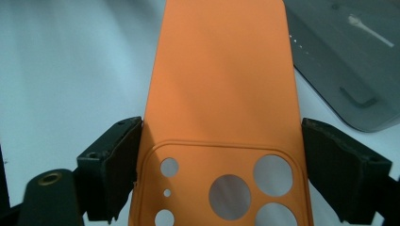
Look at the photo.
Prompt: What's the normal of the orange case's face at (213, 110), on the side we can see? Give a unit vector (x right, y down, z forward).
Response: [0.00, -0.37, -0.93]

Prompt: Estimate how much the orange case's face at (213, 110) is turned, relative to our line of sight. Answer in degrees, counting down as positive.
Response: -22

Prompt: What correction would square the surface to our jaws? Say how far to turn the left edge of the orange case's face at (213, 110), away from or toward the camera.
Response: Turn it toward the camera by 1 degree.

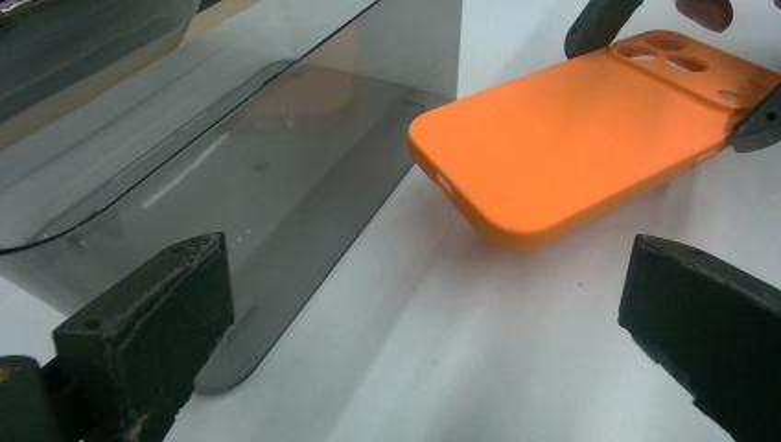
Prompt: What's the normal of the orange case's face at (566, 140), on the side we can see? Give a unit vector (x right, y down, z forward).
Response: [-0.08, -0.64, -0.77]

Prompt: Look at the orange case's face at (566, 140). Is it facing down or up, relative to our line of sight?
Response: Up.

